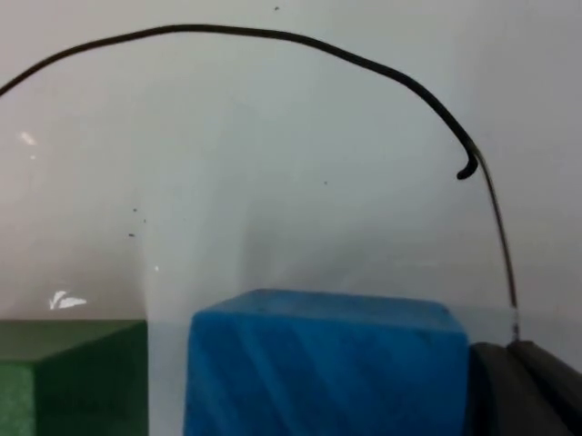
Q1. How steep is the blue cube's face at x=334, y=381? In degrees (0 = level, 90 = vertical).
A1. 4 degrees

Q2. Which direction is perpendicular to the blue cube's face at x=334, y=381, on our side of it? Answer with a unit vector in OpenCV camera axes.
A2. [-0.14, -0.09, -0.98]

